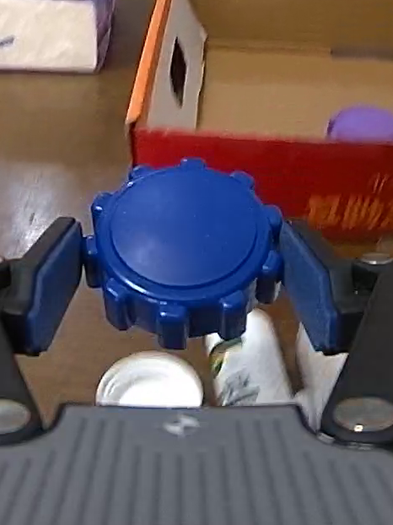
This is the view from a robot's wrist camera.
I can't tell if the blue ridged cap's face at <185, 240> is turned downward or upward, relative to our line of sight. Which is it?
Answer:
up
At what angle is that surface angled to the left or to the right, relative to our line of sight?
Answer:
2° left
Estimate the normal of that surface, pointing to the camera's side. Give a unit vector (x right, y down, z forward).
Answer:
(-0.02, -0.50, -0.87)
